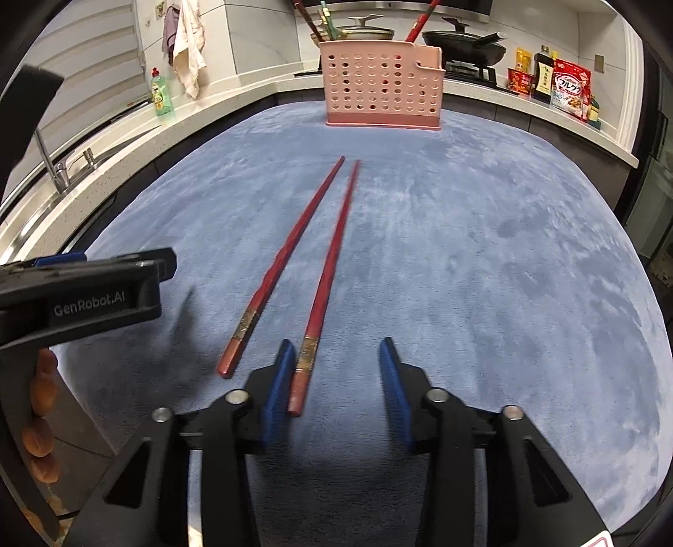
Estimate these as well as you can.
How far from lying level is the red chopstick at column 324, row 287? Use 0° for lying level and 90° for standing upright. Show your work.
Ends: lower column 292, row 416; upper column 358, row 159
Axis, upper to lower (right, down, forward): [-0.17, 0.75, -0.64]
Up: [-0.07, -0.66, -0.75]
Result: 0 degrees

